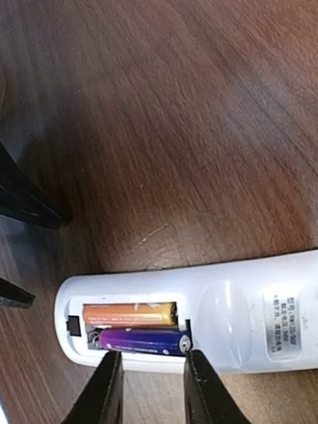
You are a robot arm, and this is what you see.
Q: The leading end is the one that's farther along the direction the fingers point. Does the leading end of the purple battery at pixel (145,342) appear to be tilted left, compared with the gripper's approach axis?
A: Yes.
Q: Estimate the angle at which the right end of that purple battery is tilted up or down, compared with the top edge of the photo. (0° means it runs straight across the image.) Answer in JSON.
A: {"direction": "down", "degrees": 4}
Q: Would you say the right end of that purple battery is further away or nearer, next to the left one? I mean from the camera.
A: Nearer.
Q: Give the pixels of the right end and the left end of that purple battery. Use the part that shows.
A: (191,344) and (98,337)
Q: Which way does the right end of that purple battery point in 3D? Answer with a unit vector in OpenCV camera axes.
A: [0.87, -0.14, -0.47]
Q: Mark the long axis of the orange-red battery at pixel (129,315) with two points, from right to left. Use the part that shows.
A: (176,314) and (83,314)
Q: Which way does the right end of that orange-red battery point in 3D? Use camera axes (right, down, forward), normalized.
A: [0.90, -0.16, -0.41]
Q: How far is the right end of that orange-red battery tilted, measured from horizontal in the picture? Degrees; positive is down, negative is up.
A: 0
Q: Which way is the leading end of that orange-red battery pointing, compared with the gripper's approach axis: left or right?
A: Left.
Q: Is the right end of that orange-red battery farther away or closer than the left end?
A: Closer.
